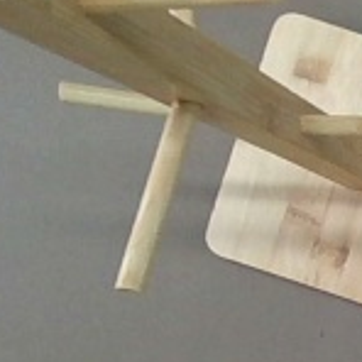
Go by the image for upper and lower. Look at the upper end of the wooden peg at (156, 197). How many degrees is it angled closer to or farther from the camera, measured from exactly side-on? 21° farther from the camera.
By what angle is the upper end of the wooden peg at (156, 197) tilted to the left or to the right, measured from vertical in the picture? 17° to the right.
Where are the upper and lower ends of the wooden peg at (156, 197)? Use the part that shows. (185, 103) and (128, 292)
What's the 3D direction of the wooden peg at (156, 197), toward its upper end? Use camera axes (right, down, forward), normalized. x=0.27, y=-0.88, z=0.38
